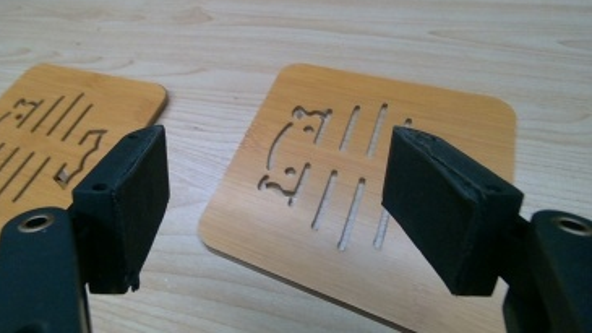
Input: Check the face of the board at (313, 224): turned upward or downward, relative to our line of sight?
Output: up
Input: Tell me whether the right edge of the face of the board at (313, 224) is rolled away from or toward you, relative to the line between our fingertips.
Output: toward
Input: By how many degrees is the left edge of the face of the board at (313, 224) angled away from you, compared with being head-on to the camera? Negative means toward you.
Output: 1
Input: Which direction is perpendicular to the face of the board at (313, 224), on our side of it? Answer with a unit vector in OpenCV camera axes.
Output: (-0.05, -0.53, -0.85)
